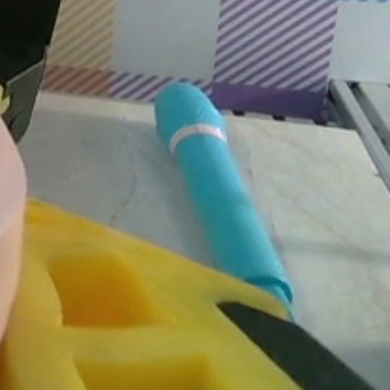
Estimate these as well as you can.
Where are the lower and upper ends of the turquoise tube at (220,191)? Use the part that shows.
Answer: (278,316) and (171,82)
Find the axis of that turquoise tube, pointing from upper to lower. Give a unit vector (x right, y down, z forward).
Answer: (0.19, 0.63, -0.76)
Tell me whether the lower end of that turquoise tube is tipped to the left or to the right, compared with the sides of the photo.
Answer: to the right
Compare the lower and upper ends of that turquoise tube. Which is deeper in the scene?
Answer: the upper end
